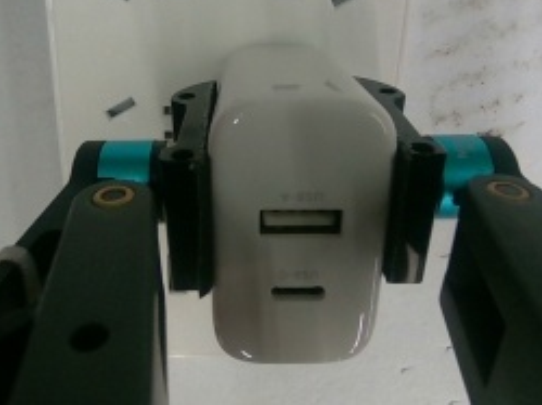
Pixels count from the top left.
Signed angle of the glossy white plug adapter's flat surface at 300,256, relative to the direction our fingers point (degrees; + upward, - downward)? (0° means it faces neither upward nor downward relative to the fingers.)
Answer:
-1
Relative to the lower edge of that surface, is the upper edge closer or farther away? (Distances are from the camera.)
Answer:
closer
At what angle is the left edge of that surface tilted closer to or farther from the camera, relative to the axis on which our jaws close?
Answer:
0°
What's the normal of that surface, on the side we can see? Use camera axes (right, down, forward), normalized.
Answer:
(0.06, 0.43, -0.90)
